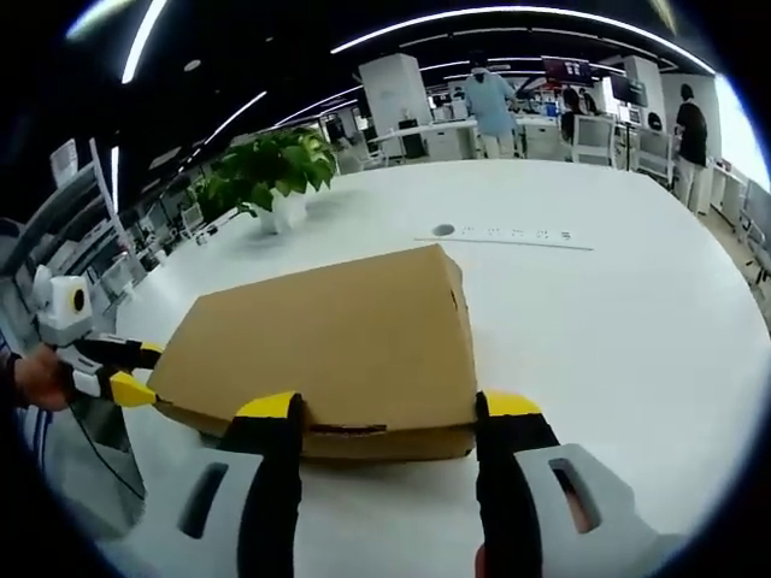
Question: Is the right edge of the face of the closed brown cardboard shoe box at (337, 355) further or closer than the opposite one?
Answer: Closer.

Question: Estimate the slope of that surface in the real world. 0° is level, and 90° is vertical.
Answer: 3 deg.

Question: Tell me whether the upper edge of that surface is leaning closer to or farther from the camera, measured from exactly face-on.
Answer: Farther from the camera.

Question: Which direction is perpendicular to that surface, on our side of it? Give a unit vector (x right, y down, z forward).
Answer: x=-0.26, y=-0.72, z=-0.64

